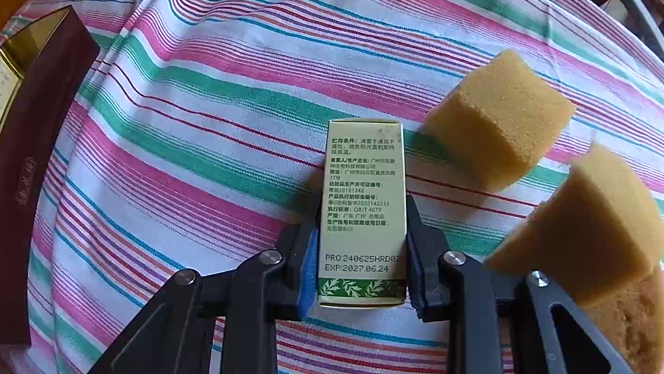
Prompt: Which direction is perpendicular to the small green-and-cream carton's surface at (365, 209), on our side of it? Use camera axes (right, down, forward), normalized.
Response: (-0.10, -0.28, -0.96)

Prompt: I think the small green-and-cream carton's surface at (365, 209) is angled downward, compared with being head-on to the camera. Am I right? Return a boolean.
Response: false

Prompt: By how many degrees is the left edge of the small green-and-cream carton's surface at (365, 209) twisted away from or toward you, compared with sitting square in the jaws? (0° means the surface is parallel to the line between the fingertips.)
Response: 1° away

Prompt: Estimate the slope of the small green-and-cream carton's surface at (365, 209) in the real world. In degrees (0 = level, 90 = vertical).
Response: 5°

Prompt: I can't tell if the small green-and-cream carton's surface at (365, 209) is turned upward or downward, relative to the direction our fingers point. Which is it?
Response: up

